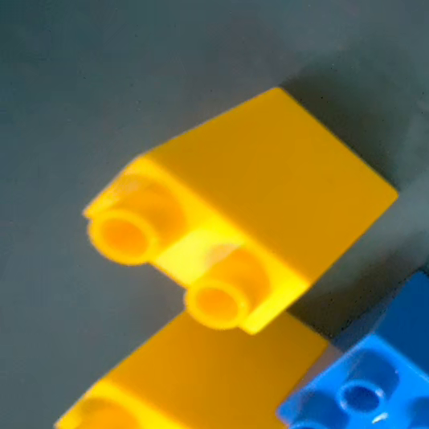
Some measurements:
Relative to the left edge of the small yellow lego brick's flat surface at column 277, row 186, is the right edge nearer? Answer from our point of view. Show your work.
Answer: Normal (right, down, forward): (0.35, -0.41, -0.84)
Result: no
